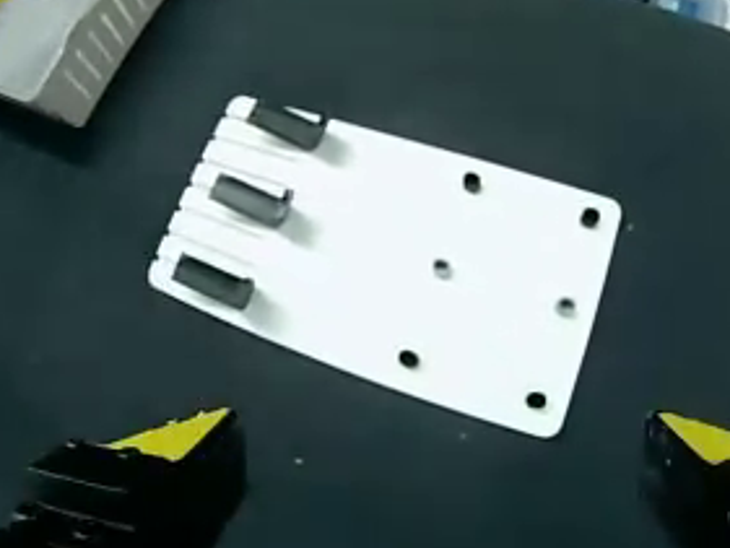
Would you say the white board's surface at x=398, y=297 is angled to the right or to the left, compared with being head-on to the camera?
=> Left
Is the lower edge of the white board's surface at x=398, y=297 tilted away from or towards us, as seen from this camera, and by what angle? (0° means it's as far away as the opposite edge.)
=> 11 degrees towards
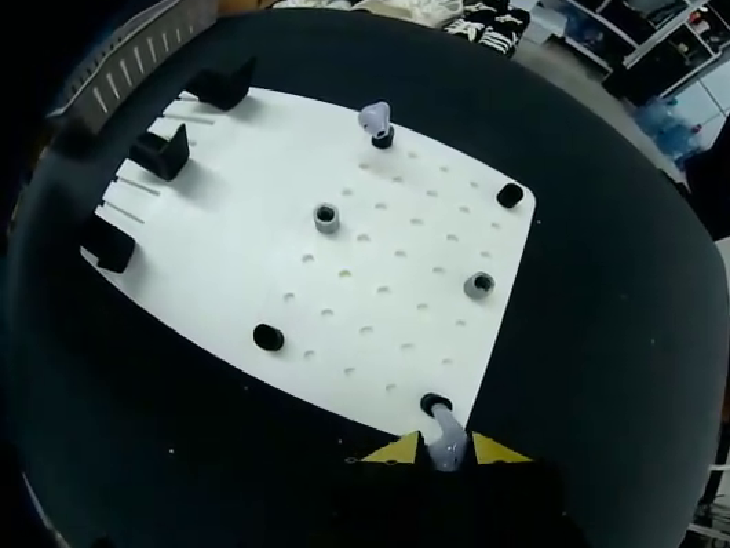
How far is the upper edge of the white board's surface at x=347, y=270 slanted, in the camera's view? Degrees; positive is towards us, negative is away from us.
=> -17
